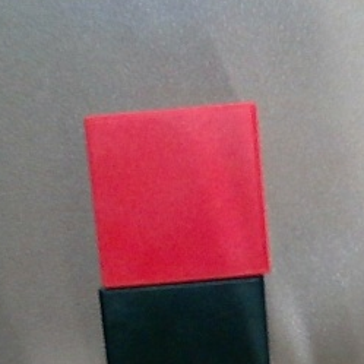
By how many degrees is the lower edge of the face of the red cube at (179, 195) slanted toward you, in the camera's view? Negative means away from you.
1
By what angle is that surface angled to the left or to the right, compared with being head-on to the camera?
4 degrees left
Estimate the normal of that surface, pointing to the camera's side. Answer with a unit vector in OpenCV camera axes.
(-0.07, -0.04, -1.00)
